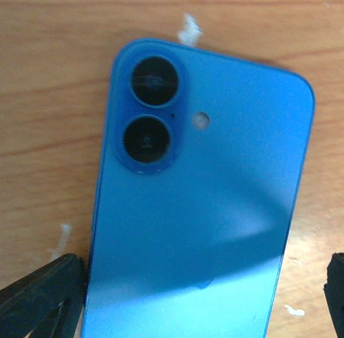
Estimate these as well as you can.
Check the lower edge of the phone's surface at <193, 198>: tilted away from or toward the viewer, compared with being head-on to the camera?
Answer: away
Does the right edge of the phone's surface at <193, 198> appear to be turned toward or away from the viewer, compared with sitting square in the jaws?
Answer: away
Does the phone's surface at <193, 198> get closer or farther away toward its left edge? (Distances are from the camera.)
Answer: closer
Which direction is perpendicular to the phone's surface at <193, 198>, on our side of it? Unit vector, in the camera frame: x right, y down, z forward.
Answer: x=0.11, y=0.16, z=-0.98
